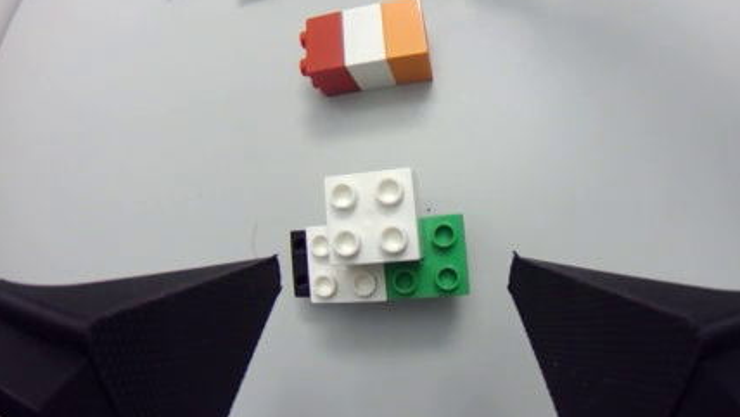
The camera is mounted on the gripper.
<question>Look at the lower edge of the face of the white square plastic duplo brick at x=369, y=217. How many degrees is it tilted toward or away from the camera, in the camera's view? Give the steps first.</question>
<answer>Normal (right, down, forward): [-0.23, -0.11, -0.97]
Result: Toward by 5 deg</answer>
